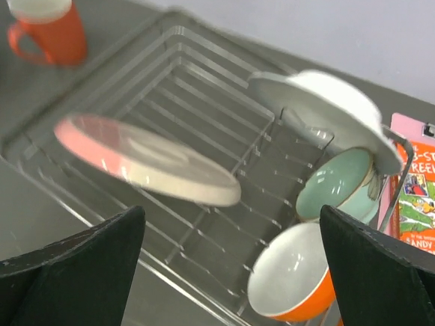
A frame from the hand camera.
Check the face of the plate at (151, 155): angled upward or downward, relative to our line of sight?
upward
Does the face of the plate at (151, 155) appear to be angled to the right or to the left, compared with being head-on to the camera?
to the right
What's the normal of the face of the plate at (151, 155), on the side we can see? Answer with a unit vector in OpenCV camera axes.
x=0.39, y=-0.91, z=-0.15
